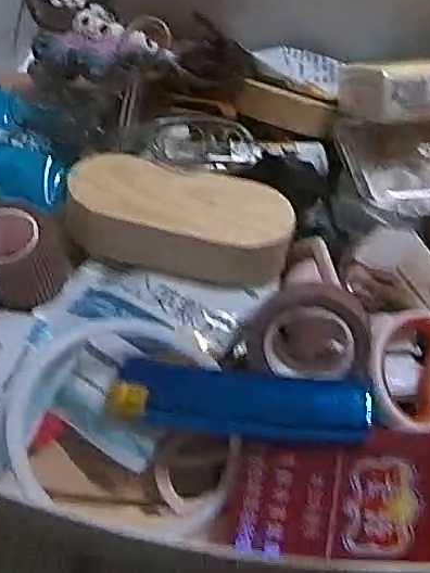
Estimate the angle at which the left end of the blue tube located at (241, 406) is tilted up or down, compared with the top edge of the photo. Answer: 7 degrees up.
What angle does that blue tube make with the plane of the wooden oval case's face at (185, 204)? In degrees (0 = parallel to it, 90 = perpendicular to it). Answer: 7 degrees.
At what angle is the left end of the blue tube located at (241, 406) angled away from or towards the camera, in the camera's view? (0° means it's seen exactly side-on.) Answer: 4 degrees away.
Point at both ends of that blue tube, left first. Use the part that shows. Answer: (109, 382) and (375, 416)
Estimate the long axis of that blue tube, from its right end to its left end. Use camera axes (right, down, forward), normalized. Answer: x=-0.98, y=-0.14, z=0.13
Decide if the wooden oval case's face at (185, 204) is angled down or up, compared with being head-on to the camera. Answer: Up.
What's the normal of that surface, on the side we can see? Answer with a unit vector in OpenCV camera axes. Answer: x=0.12, y=-0.69, z=-0.72
